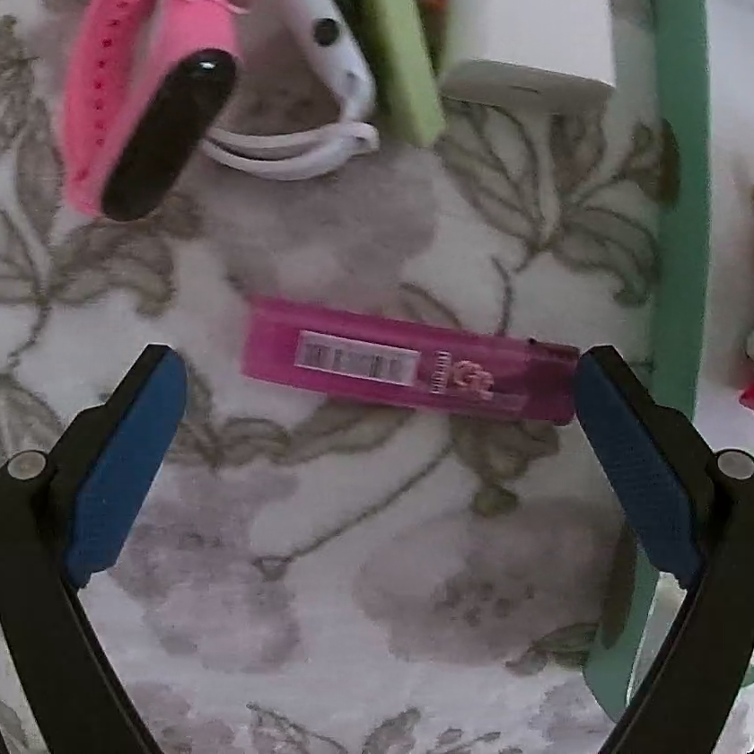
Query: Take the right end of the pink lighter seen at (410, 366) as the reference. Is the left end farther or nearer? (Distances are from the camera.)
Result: Nearer
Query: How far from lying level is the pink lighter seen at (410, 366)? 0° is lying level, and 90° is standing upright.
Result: 1 degree
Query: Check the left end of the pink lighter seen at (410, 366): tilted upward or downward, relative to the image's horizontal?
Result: Up
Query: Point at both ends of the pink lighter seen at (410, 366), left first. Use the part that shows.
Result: (245, 332) and (577, 390)
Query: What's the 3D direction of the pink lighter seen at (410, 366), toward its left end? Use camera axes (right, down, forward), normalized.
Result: (-0.98, -0.19, -0.10)
